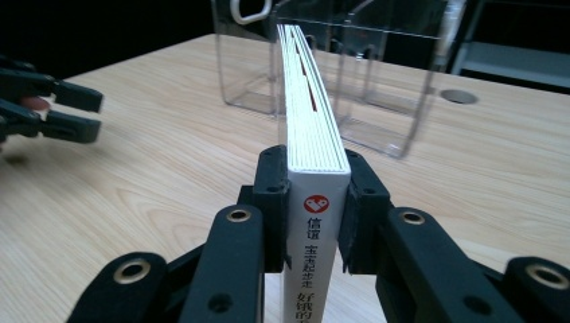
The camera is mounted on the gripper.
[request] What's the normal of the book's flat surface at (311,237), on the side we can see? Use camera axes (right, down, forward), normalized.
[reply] x=0.02, y=0.50, z=-0.86
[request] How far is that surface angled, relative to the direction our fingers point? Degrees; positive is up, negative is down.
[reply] -12
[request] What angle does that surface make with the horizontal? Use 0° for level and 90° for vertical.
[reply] 83°
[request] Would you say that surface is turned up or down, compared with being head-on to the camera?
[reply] down
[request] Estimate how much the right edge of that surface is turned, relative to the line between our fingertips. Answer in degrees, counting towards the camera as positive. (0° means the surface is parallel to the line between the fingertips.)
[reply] -1
